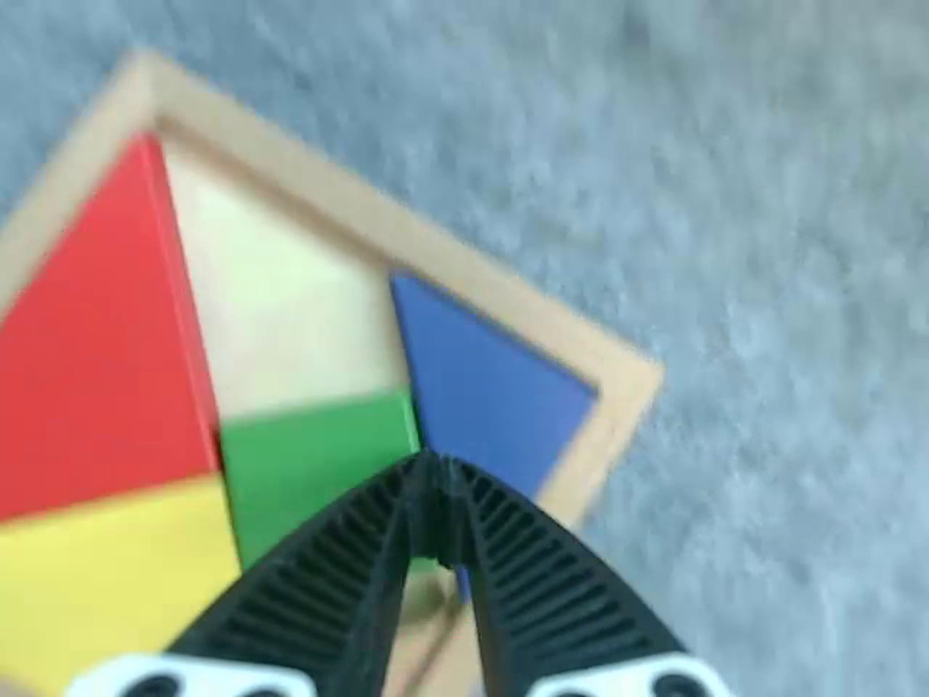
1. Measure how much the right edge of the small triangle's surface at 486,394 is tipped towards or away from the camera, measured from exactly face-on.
7 degrees away.
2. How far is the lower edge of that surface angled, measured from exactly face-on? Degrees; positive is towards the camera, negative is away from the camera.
0
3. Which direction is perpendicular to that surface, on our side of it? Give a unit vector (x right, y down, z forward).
[0.08, -0.07, -0.99]
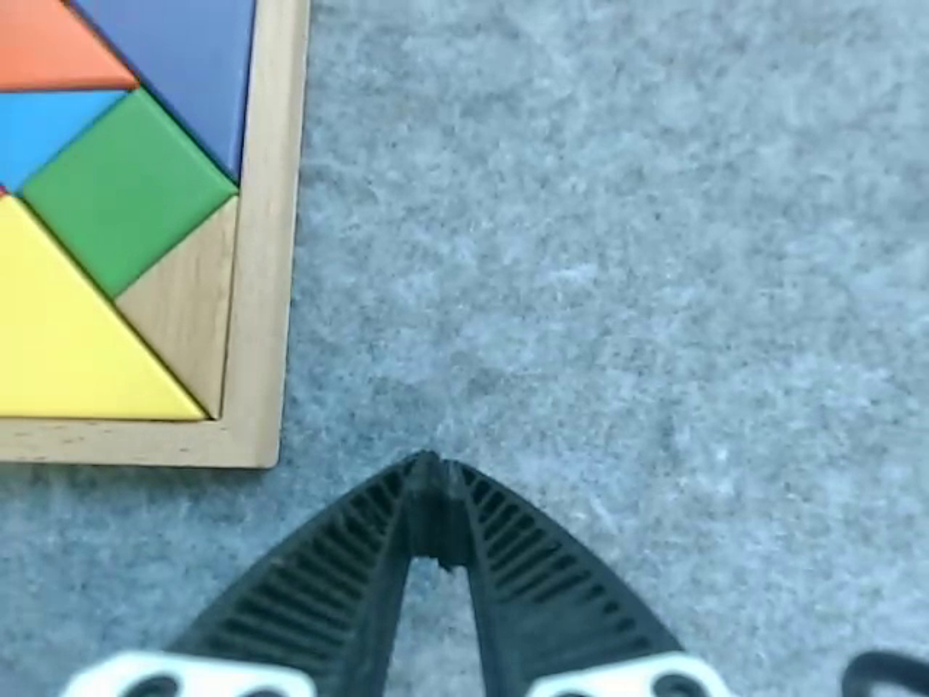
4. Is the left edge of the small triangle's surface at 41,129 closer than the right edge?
No.
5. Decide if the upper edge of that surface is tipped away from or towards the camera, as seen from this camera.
Away.
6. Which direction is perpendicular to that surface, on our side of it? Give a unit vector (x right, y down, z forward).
[-0.08, -0.17, -0.98]
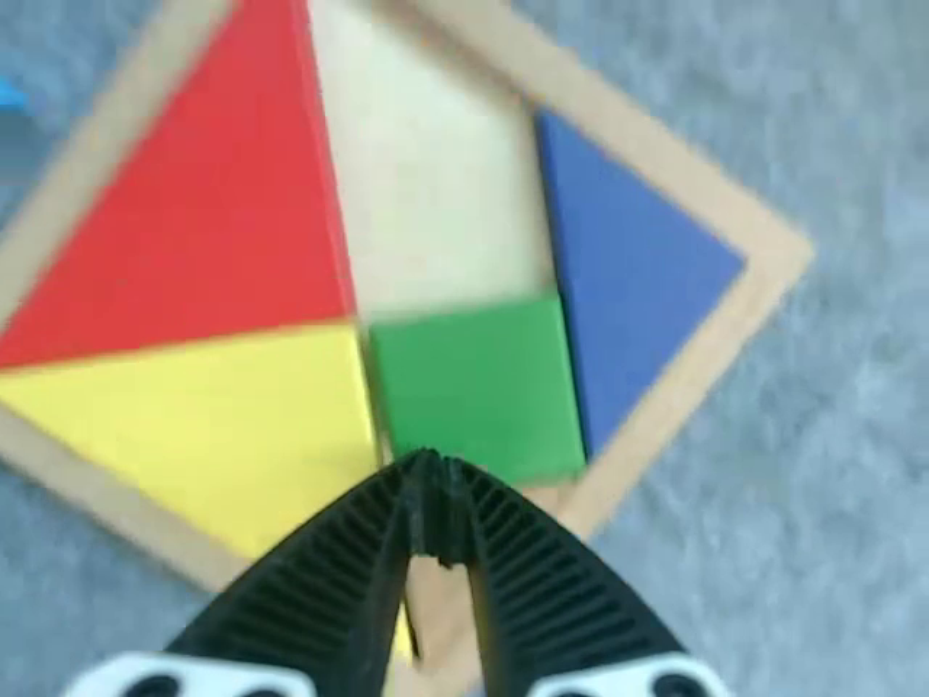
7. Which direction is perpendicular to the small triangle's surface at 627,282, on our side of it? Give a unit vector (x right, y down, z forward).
[0.03, 0.11, -0.99]
